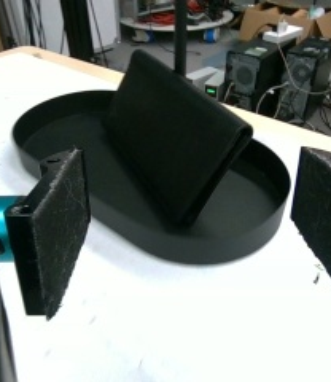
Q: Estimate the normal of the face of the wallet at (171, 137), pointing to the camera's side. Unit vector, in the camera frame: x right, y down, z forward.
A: [-0.75, -0.15, -0.64]
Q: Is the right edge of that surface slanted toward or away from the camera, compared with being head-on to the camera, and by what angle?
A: 50° toward
